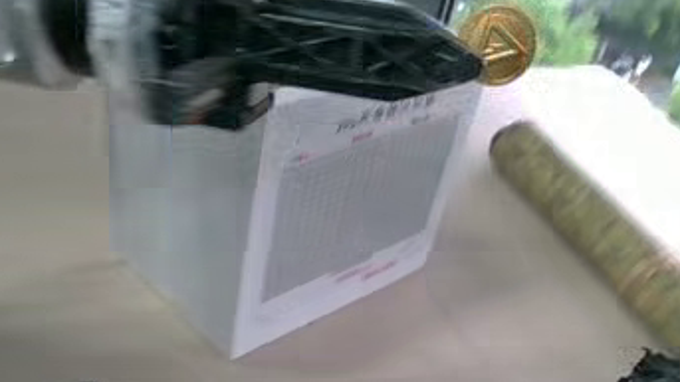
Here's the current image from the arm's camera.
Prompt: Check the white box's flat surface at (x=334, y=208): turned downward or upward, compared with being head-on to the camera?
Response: Down.

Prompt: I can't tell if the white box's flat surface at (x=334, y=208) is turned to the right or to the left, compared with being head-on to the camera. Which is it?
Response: Right.

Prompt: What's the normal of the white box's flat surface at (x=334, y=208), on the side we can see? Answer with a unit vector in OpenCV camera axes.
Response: x=0.72, y=0.40, z=-0.56

